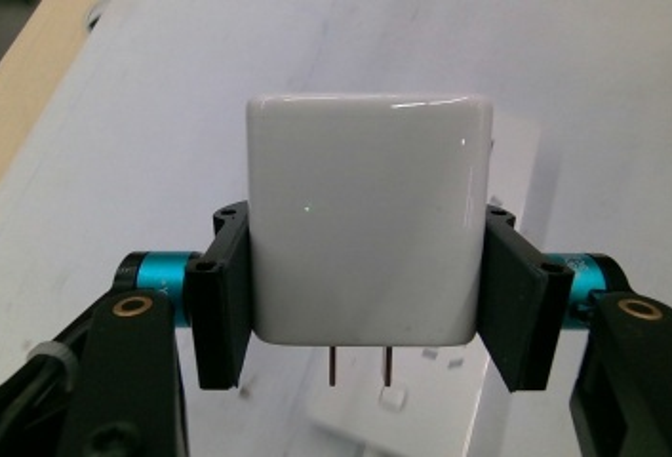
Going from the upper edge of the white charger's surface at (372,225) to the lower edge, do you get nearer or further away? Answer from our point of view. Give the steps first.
Normal (right, down, forward): [0.00, 0.16, -0.99]
Result: Further away
